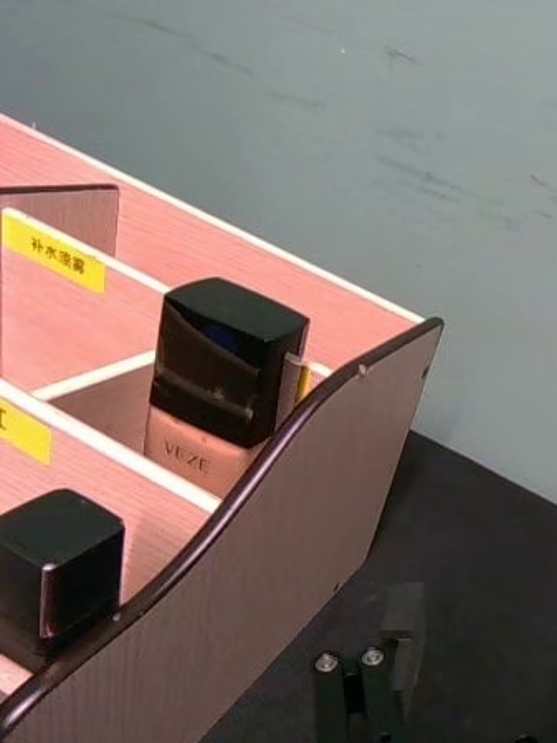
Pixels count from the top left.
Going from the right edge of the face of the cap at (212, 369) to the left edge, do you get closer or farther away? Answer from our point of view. Farther away
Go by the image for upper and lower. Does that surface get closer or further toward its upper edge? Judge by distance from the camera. Closer
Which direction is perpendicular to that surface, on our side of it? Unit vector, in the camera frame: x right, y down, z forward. [-0.52, 0.33, -0.79]
